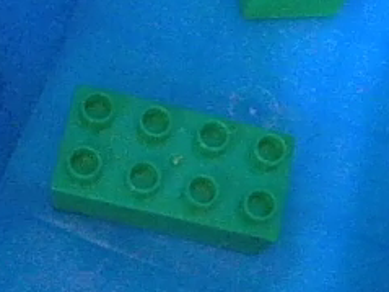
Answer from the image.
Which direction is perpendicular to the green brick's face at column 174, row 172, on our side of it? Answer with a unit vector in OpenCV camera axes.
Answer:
(0.16, -0.32, -0.94)
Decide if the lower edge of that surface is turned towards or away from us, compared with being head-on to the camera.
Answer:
towards
